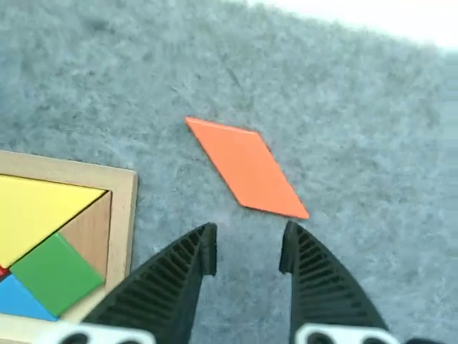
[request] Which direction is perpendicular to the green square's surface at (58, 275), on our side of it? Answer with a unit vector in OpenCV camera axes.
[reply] x=-0.02, y=0.20, z=-0.98
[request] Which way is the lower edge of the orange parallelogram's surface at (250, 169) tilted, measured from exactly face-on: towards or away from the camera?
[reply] Away.
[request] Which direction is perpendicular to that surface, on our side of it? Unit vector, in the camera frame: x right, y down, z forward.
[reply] x=-0.03, y=0.19, z=-0.98
